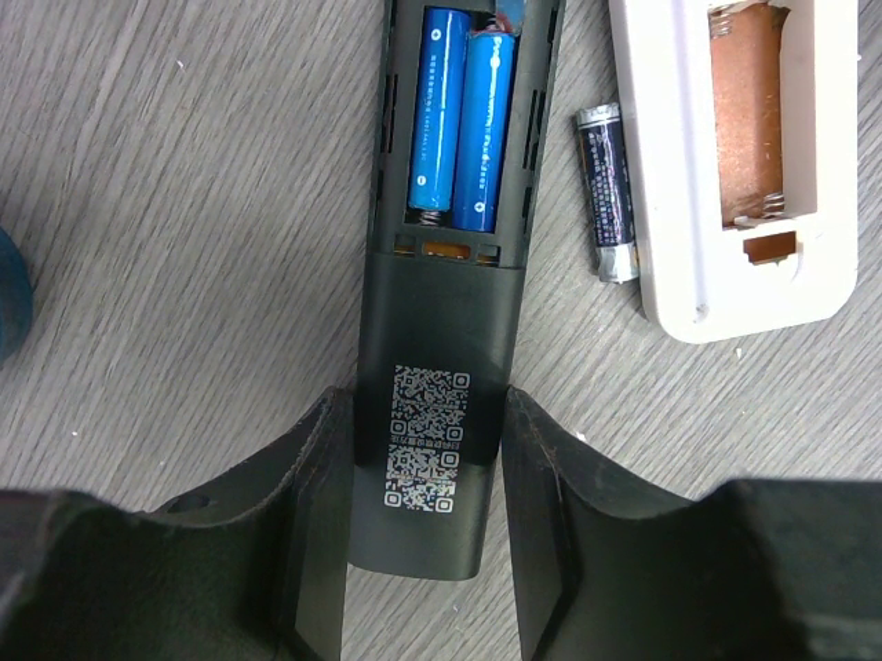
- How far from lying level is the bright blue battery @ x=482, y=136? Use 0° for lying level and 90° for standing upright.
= 2 degrees
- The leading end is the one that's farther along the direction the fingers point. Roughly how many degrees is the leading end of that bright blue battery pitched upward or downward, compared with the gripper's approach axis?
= upward by 54 degrees
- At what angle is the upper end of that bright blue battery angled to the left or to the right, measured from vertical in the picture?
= to the right by 7 degrees
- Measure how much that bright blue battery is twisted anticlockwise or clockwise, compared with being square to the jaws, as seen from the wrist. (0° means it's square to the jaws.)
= clockwise by 8 degrees
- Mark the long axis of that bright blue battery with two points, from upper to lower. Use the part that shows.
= x=495, y=32 and x=470, y=230
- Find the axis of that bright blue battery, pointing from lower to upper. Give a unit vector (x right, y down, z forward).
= (0.11, -0.96, -0.24)
